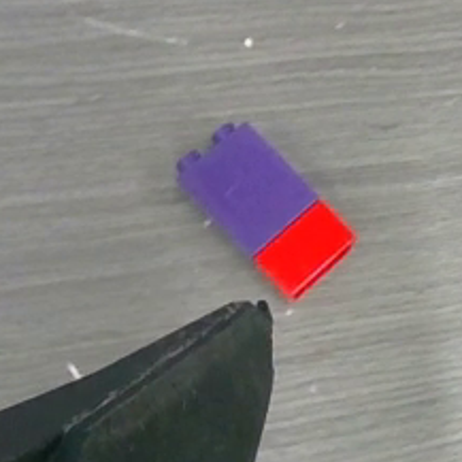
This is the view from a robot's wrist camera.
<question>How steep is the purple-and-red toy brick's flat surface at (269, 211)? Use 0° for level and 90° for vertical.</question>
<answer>1 degree</answer>
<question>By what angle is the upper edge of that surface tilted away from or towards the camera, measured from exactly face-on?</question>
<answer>11 degrees away</answer>
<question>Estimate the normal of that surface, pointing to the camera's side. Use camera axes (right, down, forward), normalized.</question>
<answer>[-0.07, -0.17, -0.98]</answer>
